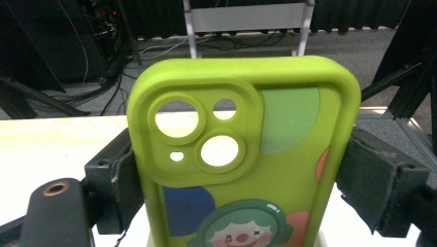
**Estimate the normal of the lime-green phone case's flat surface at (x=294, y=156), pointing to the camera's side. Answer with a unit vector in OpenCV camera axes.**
(0.09, 0.42, -0.90)

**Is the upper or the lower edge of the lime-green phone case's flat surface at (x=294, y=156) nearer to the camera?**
upper

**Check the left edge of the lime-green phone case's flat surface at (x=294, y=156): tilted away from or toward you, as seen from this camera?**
toward

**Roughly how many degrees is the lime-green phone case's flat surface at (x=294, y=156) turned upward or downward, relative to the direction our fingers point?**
down by 7°

